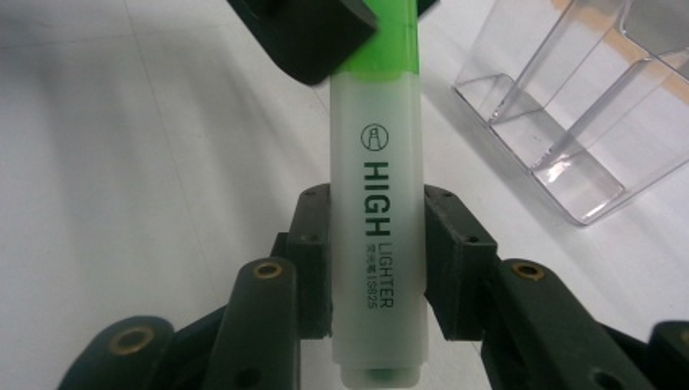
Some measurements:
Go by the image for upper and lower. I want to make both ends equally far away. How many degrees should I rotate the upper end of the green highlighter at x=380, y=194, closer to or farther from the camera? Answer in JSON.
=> {"turn": "farther", "degrees": 7}
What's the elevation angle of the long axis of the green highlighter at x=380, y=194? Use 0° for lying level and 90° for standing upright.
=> 38 deg
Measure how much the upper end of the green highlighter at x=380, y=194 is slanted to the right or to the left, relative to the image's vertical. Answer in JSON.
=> {"direction": "left", "degrees": 1}
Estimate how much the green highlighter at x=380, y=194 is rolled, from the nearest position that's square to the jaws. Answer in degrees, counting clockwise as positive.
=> -2
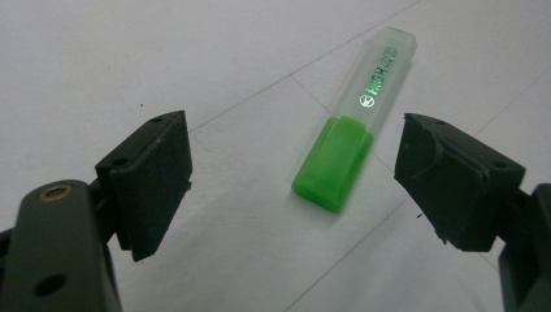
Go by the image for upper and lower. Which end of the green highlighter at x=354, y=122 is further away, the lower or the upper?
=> upper
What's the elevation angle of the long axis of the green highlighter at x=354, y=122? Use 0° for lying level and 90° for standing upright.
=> 2 deg
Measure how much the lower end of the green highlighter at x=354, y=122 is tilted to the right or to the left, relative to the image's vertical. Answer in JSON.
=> {"direction": "left", "degrees": 28}
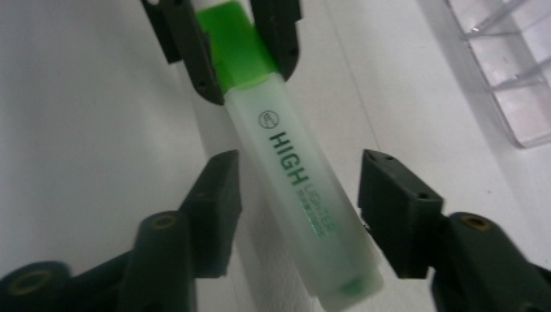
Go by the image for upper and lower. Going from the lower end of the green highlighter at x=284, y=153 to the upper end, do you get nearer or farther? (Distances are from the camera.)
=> farther
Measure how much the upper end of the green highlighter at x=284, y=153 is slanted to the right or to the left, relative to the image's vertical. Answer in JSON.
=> {"direction": "left", "degrees": 26}
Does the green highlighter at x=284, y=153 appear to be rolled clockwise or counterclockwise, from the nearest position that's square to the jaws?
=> CCW
